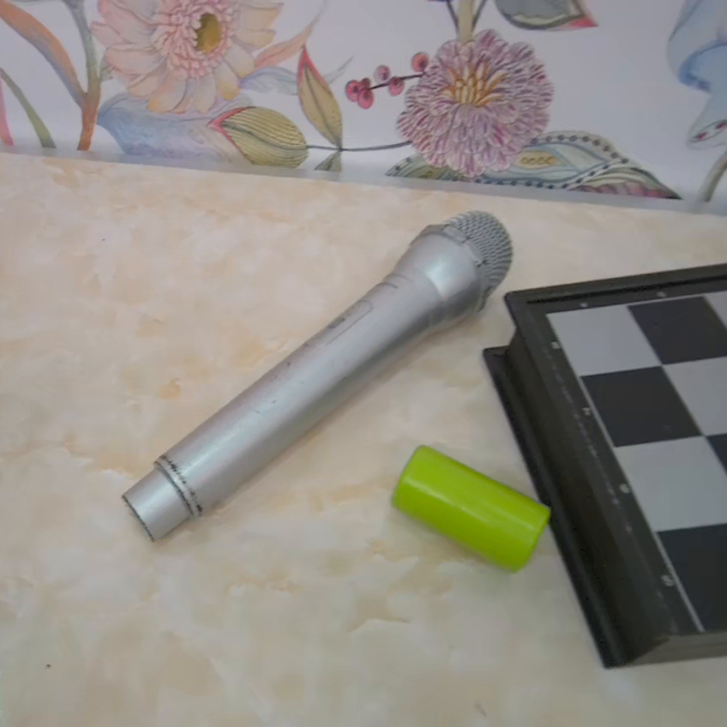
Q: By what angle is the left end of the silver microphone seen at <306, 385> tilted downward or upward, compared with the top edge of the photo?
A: downward by 39 deg
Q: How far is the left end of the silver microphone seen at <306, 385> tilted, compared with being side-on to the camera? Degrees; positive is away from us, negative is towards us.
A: -28
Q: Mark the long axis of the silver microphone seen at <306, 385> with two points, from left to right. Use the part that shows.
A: <137, 520> and <503, 227>
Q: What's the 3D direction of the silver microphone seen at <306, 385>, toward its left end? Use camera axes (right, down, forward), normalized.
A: (-0.70, 0.52, -0.49)
